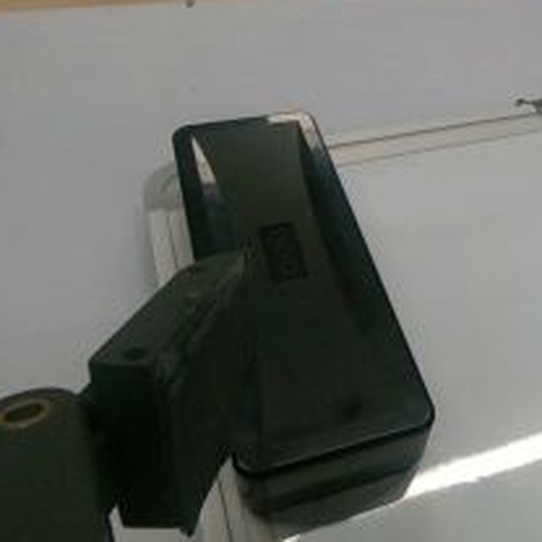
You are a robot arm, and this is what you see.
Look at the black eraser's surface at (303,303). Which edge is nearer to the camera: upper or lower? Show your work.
Normal (right, down, forward): (-0.10, -0.59, -0.80)
Result: the lower edge
